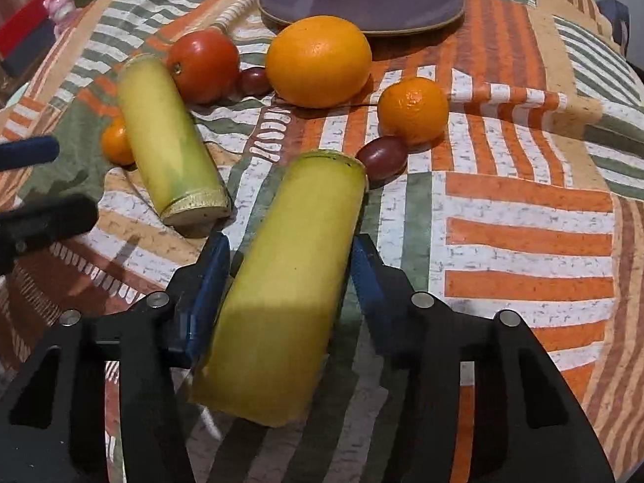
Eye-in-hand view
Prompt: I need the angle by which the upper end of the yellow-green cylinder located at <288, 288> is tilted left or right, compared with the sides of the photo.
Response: right by 19 degrees

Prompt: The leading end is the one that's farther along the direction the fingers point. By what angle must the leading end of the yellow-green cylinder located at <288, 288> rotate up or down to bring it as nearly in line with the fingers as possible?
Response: turn it down by 29 degrees

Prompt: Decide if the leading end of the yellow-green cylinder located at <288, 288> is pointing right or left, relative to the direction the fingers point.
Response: right

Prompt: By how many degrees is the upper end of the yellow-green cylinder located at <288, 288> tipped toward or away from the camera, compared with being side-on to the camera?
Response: away from the camera by 29 degrees

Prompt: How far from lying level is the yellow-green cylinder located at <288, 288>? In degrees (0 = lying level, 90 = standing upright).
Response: 14 degrees

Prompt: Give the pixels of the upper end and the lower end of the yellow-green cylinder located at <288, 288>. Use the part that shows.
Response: <333, 150> and <238, 421>

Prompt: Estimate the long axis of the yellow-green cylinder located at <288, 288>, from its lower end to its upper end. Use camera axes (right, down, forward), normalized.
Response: (0.23, -0.81, 0.55)

